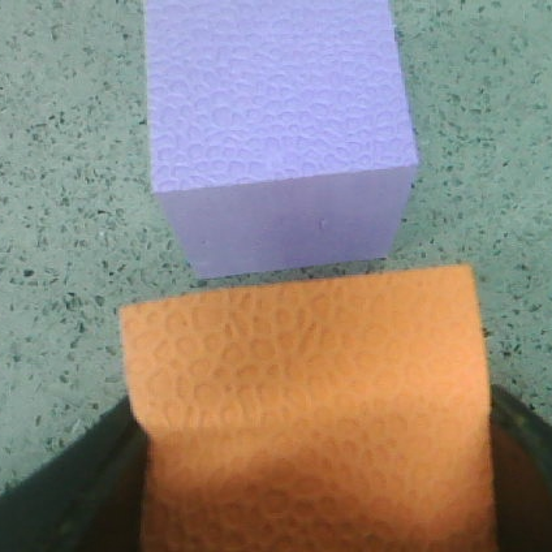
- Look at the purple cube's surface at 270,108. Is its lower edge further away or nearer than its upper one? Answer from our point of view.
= nearer
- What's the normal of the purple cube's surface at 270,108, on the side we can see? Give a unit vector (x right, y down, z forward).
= (-0.05, -0.35, -0.94)
